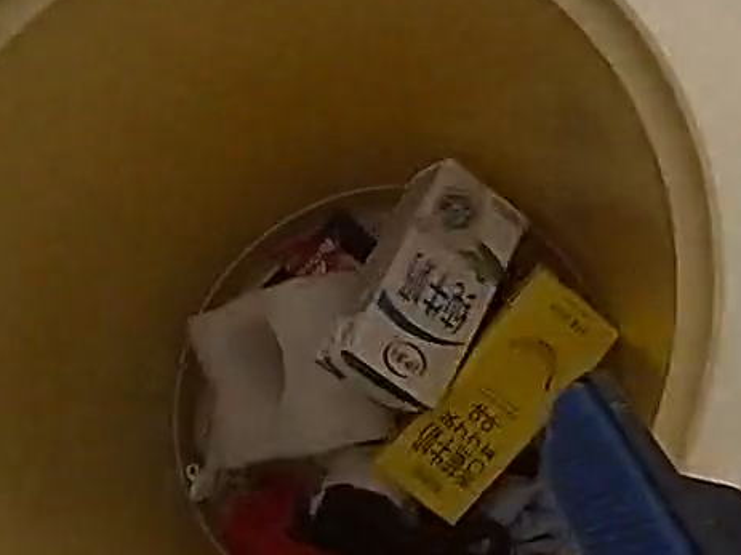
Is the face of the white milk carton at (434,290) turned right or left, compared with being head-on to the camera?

Right

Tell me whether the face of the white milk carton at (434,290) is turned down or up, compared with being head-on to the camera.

Up

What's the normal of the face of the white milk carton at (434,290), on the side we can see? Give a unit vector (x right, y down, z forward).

x=0.41, y=-0.24, z=-0.88

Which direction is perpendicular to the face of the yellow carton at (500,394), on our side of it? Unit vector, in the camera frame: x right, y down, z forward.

x=-0.06, y=0.08, z=-0.99

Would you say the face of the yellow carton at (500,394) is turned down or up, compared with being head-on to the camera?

Down

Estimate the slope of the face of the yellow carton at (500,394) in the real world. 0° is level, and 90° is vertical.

22°

